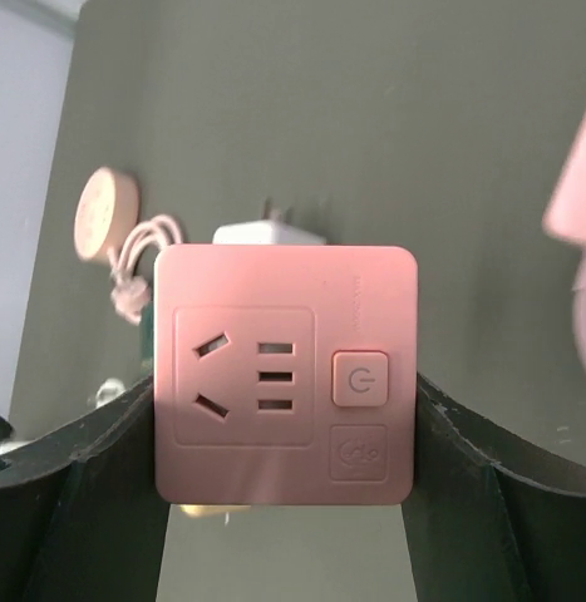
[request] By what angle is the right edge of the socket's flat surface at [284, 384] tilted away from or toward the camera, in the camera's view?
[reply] 1° toward
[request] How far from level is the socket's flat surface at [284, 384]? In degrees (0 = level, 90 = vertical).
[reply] 46°
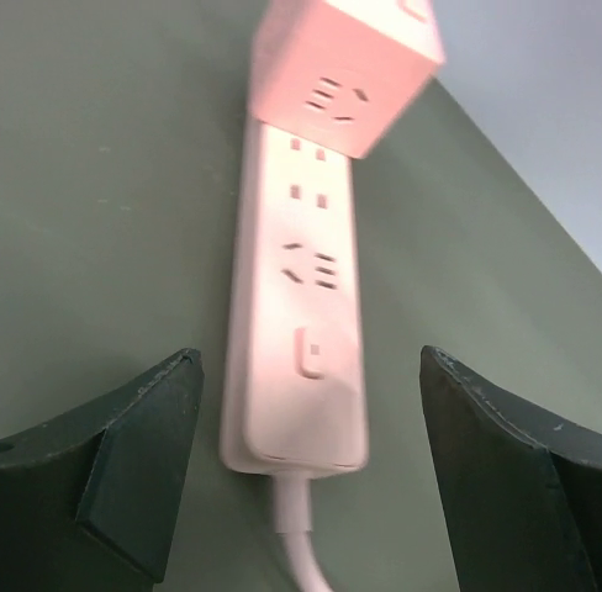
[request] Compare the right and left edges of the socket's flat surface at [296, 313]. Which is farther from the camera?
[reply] right
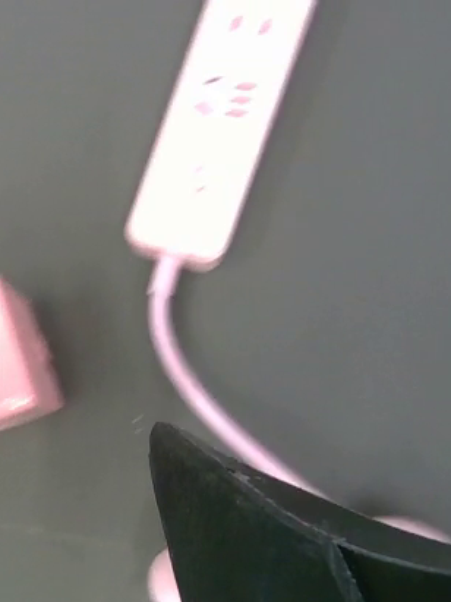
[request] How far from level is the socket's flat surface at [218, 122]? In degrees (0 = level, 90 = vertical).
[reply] 3°
